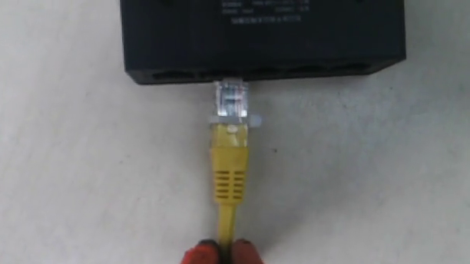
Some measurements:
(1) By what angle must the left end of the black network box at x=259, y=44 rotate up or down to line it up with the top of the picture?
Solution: Turn it up by 2 degrees
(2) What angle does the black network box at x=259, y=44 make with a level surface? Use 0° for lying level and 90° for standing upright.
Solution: 1 degree
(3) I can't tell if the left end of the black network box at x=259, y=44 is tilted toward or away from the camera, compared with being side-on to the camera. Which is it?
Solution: Toward the camera
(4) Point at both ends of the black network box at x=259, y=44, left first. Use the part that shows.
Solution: x=123, y=48 and x=407, y=39
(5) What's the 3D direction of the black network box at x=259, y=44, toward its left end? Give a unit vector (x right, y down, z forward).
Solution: x=-1.00, y=0.04, z=-0.09
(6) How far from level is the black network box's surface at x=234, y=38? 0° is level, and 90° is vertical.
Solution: 1 degree
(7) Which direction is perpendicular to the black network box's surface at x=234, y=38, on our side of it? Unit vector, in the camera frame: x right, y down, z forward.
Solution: x=0.08, y=-0.05, z=-1.00
